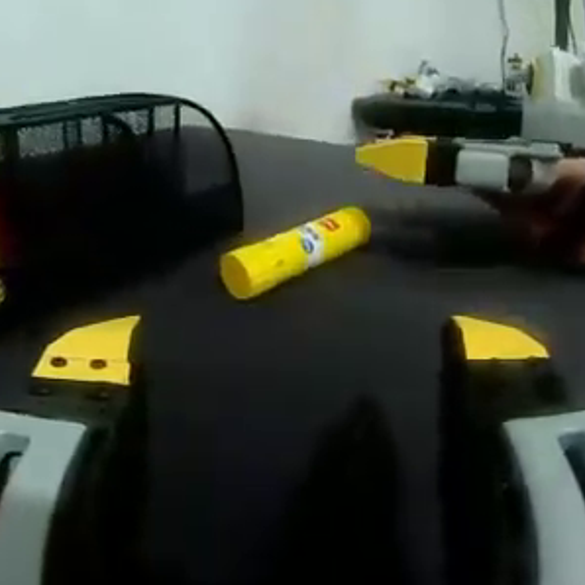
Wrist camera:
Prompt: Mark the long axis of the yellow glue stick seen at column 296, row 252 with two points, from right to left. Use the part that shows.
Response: column 368, row 219 and column 223, row 282

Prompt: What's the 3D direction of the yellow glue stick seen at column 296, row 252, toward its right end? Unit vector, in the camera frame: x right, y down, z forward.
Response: x=0.72, y=-0.37, z=0.58

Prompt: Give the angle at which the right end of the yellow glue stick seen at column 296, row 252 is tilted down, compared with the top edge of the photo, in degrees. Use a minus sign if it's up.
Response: -23

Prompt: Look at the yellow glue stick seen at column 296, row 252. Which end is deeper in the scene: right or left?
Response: Right

